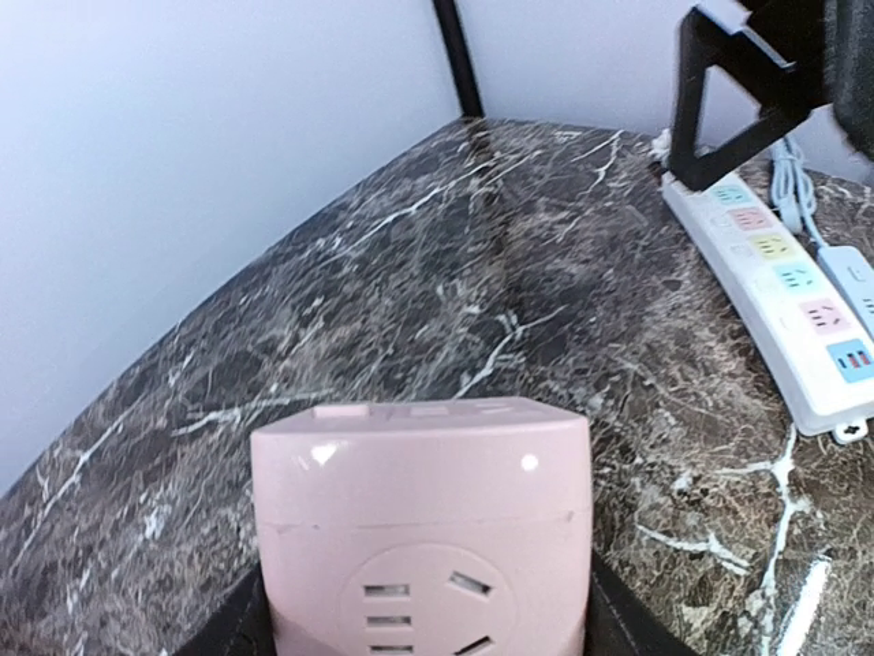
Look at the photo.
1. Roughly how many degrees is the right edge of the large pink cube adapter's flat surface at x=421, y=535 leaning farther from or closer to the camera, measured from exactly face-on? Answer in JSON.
{"direction": "closer", "degrees": 2}
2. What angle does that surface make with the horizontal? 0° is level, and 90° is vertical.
44 deg
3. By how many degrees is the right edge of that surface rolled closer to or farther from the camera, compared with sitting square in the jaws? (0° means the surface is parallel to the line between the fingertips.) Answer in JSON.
{"direction": "none", "degrees": 0}
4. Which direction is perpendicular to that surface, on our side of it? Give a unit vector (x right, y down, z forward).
[0.00, -0.08, -1.00]
